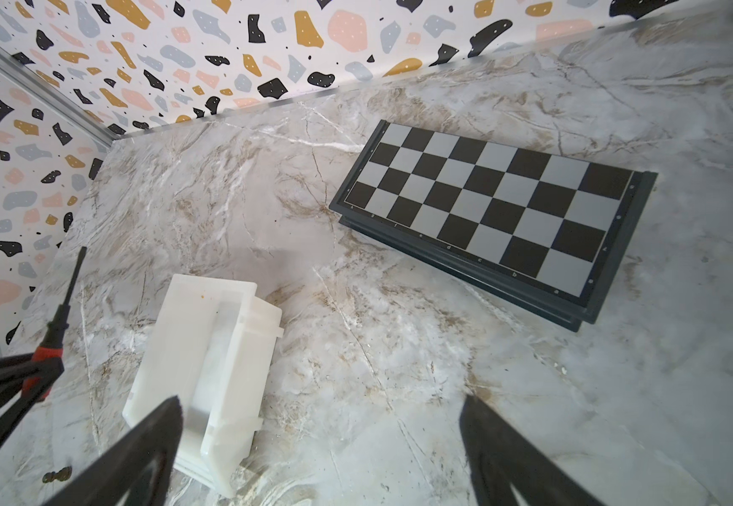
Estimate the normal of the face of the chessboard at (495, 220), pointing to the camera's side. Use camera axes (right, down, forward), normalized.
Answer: x=-0.26, y=-0.38, z=-0.89
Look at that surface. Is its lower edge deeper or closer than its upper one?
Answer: Closer.
